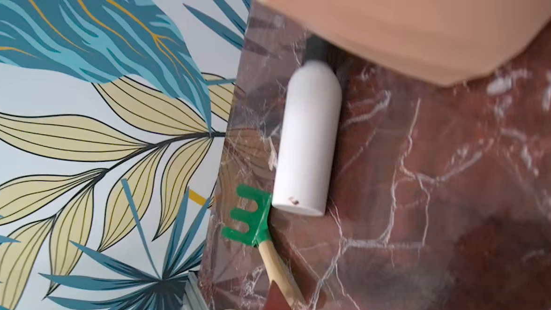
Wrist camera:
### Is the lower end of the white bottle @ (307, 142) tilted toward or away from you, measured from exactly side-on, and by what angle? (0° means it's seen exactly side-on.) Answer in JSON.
{"direction": "toward", "degrees": 19}

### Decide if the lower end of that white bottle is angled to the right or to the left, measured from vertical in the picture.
left

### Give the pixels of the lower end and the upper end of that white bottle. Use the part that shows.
(296, 213) and (320, 59)

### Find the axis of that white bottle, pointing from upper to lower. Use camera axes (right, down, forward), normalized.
[-0.19, 0.95, -0.26]

